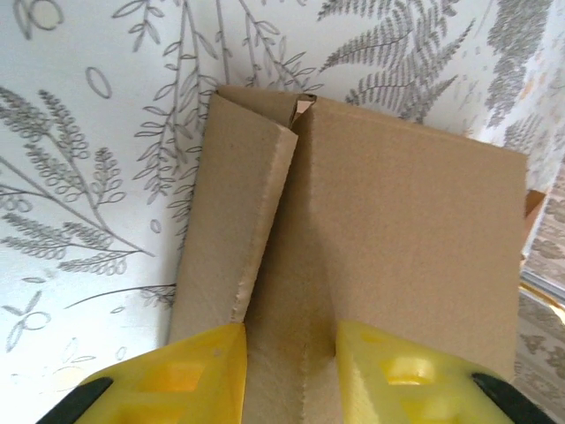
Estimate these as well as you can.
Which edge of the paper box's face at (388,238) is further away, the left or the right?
The right edge

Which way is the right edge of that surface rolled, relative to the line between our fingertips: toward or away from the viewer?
Away from the viewer

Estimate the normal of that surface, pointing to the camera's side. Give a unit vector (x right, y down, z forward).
x=0.64, y=0.06, z=-0.77

